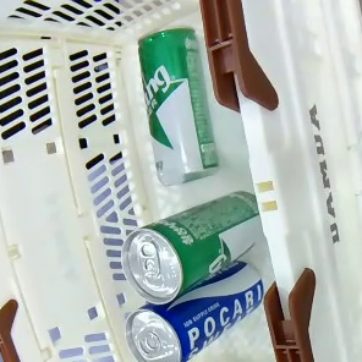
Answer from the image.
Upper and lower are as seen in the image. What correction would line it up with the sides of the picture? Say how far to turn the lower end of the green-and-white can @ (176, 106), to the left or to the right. turn it 7° left
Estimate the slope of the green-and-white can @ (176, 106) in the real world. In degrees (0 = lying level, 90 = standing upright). 0°
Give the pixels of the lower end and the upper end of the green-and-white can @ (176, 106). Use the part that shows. (187, 181) and (167, 30)
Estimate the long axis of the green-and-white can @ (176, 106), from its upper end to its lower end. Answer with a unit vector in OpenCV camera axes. (0.18, 0.98, 0.04)
